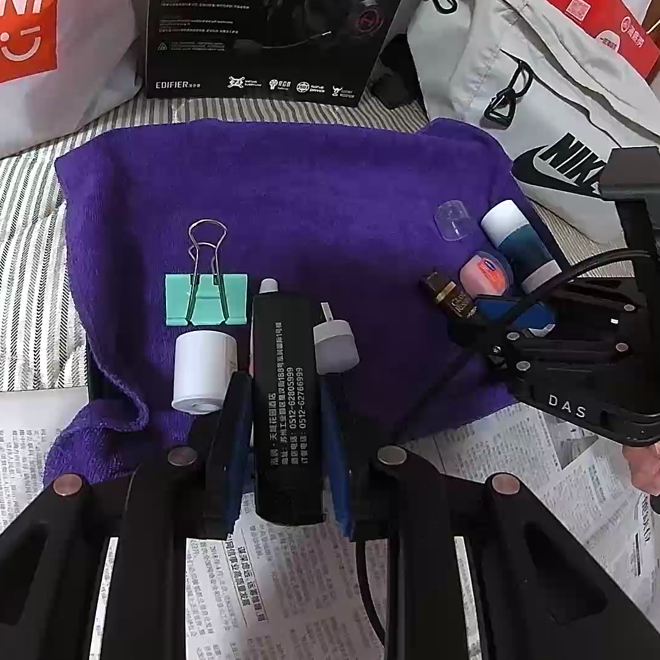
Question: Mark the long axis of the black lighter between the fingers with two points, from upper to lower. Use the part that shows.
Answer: (282, 279) and (289, 527)

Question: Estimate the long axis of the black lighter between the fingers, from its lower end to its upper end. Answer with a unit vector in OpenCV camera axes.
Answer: [-0.08, -0.93, 0.36]

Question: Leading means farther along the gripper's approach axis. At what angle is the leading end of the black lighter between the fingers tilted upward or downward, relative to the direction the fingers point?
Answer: 47 deg up

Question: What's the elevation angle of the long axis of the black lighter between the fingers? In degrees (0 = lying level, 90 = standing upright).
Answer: 3 deg

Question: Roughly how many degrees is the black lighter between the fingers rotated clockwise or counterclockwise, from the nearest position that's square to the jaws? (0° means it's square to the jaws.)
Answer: 2 deg CCW

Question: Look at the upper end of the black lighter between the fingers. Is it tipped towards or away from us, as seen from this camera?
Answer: away

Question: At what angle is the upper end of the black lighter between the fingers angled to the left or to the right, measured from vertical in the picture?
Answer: 2 deg left

